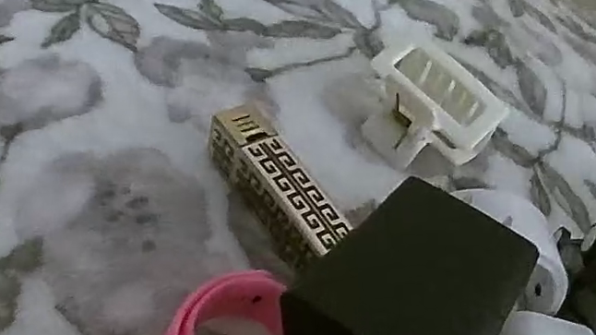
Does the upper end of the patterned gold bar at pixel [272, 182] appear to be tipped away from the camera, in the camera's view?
Yes.
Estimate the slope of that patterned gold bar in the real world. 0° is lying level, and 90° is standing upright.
4°.
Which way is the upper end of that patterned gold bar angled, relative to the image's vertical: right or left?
Left.
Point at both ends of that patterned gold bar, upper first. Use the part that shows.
[218, 113] and [323, 255]
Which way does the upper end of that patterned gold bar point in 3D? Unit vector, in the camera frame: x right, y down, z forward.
x=-0.54, y=-0.72, z=0.44
